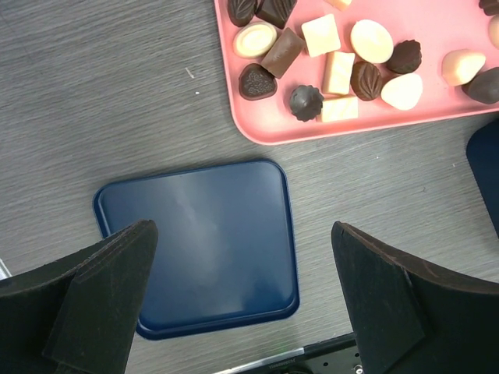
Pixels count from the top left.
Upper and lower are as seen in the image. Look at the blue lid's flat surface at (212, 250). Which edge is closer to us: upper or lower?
Upper
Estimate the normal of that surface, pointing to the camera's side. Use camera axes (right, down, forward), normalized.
x=0.07, y=0.31, z=-0.95
